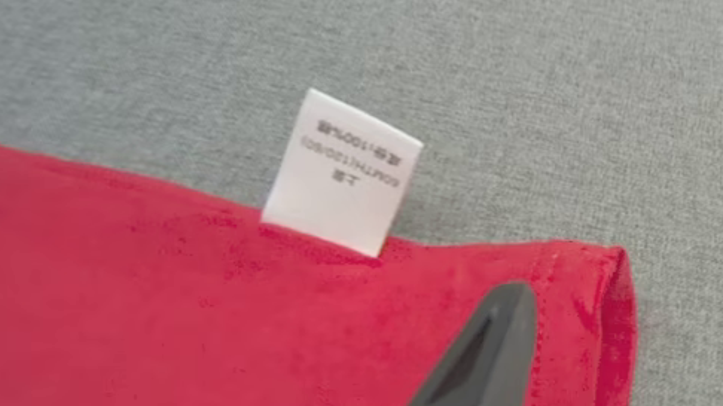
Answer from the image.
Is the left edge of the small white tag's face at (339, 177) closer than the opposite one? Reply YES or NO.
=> NO
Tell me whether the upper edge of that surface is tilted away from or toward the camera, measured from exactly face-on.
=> Toward the camera.
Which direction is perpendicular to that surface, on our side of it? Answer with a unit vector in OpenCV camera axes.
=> (-0.24, 0.39, -0.89)
